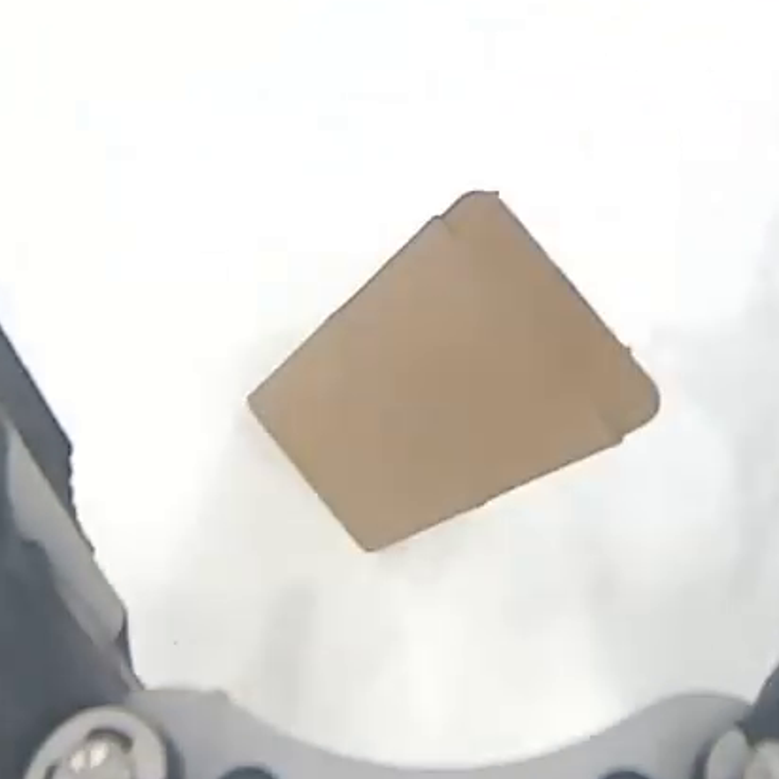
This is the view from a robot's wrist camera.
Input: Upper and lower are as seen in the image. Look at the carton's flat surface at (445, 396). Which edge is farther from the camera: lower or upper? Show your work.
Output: Normal (right, down, forward): (-0.61, 0.54, -0.57)
Result: The lower edge
